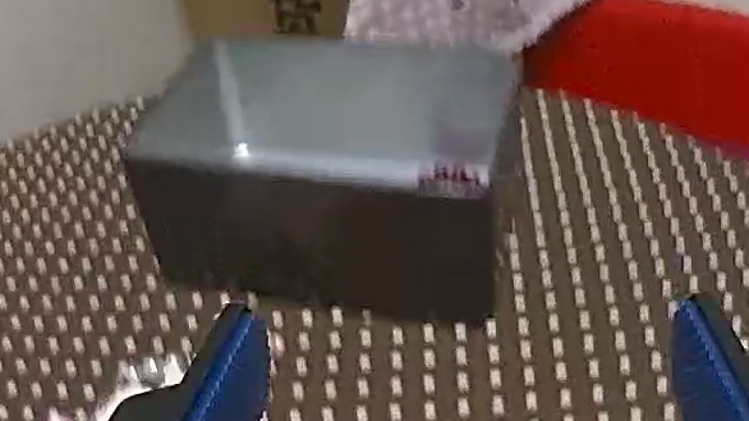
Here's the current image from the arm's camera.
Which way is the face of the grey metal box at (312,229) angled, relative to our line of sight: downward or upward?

downward

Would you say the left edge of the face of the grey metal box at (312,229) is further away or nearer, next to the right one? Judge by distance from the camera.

further away

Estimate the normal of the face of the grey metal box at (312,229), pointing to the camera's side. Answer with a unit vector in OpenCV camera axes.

(-0.26, 0.64, -0.72)

